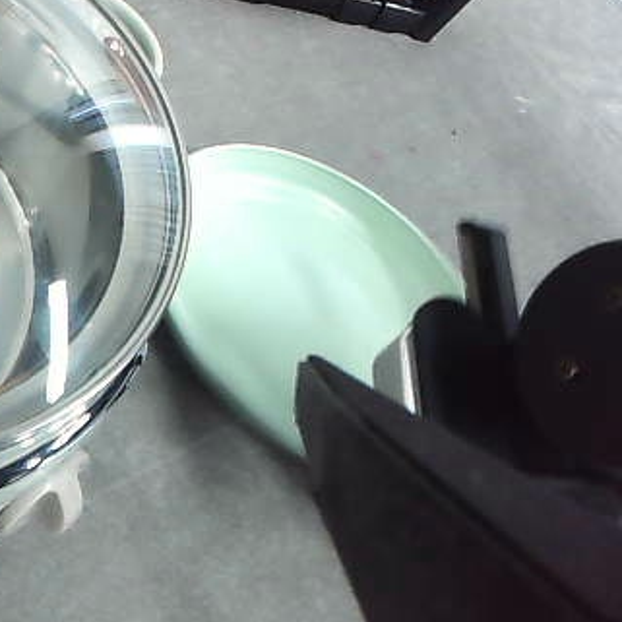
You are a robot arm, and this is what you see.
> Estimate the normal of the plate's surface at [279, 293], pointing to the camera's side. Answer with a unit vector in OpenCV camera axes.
x=0.56, y=-0.47, z=-0.68
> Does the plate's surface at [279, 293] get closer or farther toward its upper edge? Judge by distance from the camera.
farther
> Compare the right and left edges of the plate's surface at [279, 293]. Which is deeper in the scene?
right
